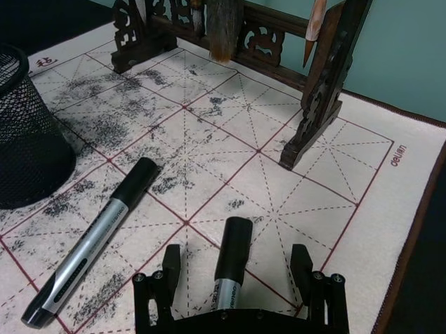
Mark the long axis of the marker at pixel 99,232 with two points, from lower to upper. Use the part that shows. 28,325 and 153,161
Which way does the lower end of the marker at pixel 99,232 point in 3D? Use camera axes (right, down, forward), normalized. x=-0.38, y=0.71, z=-0.59
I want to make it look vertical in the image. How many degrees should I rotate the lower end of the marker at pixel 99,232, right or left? Turn it 37° right
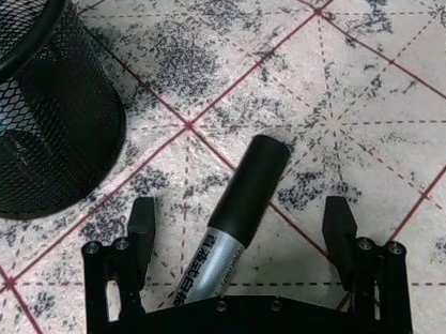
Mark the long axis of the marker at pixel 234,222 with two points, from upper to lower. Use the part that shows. 275,140 and 188,313
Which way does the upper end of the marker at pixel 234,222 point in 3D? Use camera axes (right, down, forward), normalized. x=0.47, y=-0.84, z=0.28
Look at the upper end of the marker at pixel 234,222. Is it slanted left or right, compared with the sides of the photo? Right
